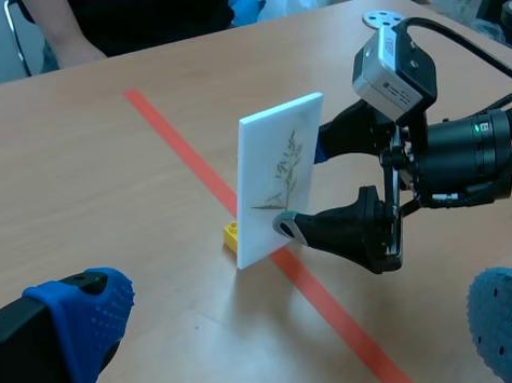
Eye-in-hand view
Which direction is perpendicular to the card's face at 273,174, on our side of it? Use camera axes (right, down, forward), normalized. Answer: [0.60, 0.48, -0.64]
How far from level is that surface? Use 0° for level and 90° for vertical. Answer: 84 degrees.
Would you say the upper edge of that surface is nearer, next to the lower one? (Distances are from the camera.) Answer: Yes.
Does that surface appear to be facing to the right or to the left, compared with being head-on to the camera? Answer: Right.
